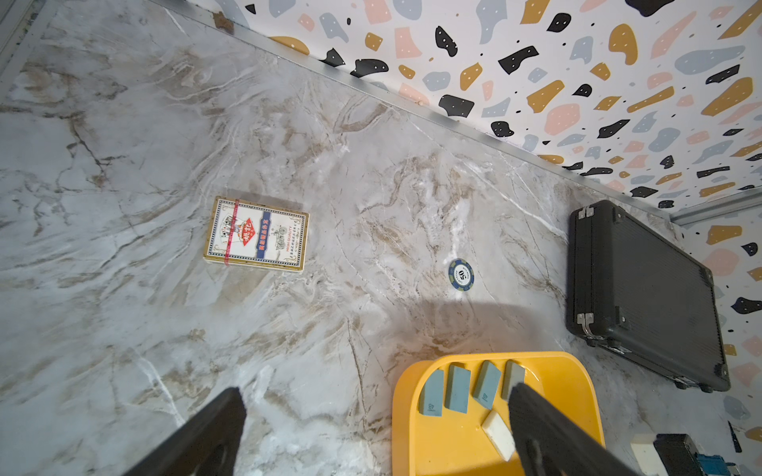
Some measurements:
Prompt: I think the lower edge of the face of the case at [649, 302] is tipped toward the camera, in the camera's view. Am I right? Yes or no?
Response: yes

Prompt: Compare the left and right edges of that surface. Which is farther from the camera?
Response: right

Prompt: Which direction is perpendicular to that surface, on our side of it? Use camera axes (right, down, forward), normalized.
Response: (0.38, -0.26, -0.89)

